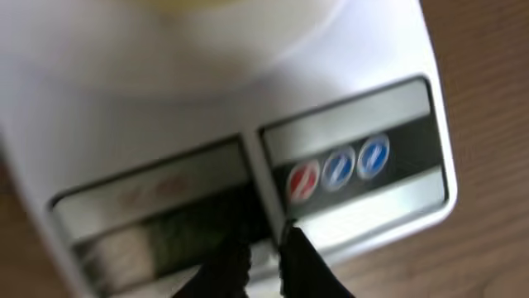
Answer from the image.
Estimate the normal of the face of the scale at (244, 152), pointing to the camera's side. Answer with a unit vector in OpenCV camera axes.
x=0.14, y=0.15, z=-0.98

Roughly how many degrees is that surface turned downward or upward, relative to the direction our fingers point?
Up by 17°.

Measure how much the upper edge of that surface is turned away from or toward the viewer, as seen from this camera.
Toward by 9°.

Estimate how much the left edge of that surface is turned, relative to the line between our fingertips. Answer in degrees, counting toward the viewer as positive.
9

